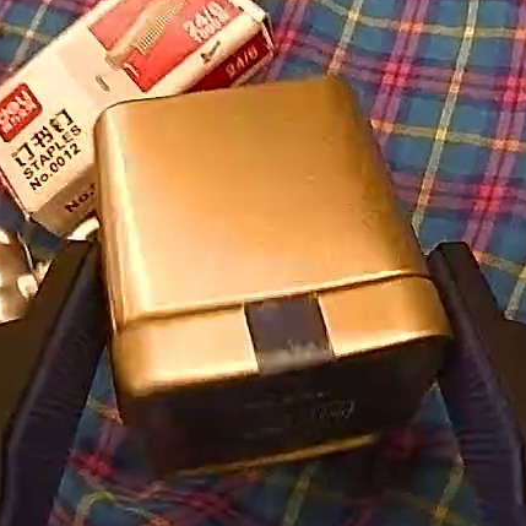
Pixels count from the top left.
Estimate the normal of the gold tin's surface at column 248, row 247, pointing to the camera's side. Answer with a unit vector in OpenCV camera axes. x=0.03, y=-0.48, z=-0.88
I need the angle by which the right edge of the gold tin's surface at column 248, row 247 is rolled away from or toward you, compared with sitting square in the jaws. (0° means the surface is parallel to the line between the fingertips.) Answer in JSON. {"direction": "away", "degrees": 1}
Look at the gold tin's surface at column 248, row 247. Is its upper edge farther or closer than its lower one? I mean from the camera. Farther.
